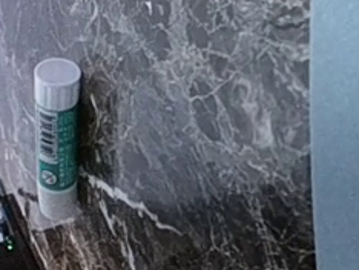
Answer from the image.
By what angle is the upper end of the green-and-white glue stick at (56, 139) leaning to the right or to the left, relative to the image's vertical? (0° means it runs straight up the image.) 1° to the left.
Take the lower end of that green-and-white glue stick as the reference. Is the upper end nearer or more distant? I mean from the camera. Nearer.
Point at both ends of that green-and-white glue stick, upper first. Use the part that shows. (57, 58) and (61, 219)
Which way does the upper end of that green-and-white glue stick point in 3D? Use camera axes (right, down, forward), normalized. x=0.12, y=-0.80, z=-0.59
